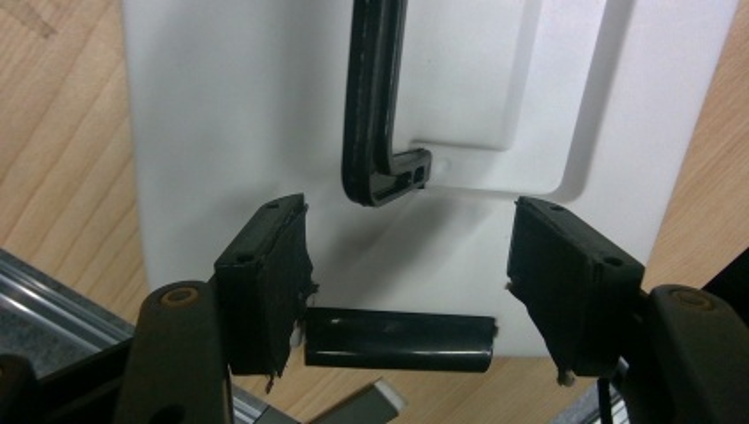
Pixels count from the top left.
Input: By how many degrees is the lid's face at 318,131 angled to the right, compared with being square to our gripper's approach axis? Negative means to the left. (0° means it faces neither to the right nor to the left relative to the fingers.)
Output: 5
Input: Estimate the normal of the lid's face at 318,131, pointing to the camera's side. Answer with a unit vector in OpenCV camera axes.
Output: x=0.08, y=0.26, z=-0.96
